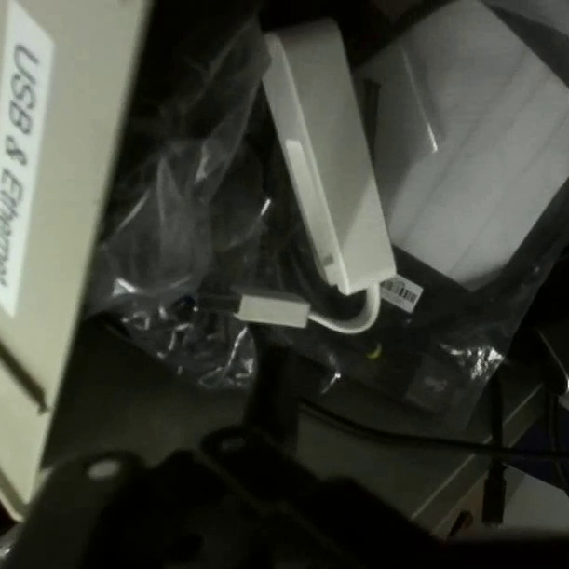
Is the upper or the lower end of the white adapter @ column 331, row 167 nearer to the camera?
the upper end
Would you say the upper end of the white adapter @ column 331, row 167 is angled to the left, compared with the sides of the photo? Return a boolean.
true
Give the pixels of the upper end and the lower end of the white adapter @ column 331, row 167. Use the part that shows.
column 295, row 26 and column 363, row 295
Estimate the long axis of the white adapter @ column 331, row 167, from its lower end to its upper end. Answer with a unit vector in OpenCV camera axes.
x=-0.27, y=-0.86, z=-0.44
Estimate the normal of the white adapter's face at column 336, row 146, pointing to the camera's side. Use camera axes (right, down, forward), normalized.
x=0.50, y=0.26, z=-0.82
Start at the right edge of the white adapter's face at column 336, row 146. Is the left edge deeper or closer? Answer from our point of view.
closer
